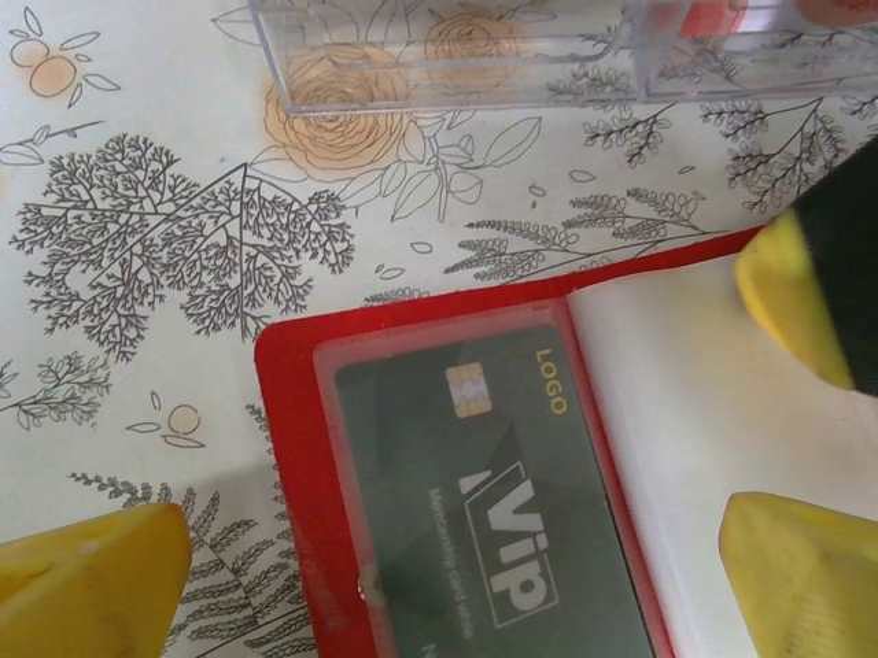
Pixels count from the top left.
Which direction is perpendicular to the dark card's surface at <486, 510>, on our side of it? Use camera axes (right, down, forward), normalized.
[0.13, -0.20, -0.97]
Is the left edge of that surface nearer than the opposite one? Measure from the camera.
Yes.
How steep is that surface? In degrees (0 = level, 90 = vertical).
6°.
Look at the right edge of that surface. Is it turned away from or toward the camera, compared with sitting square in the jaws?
Away from the camera.
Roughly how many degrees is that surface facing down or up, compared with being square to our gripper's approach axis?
Up by 37°.
